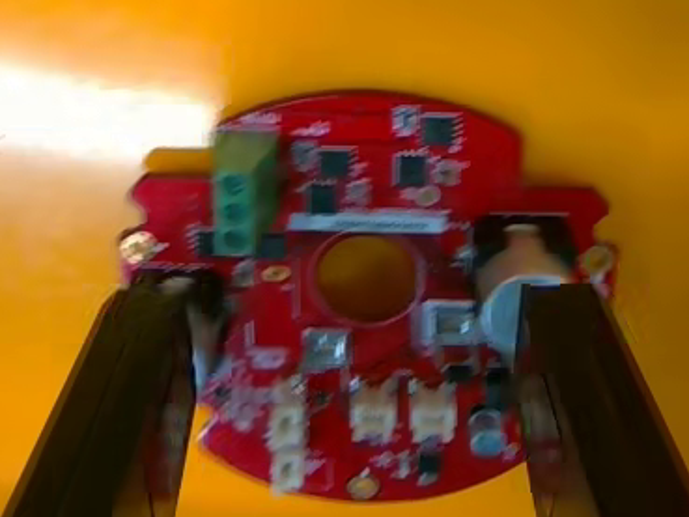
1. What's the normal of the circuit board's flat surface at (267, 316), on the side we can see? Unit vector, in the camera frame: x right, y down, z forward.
[-0.06, 0.57, -0.82]
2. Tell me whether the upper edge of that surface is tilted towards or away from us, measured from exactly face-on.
towards us
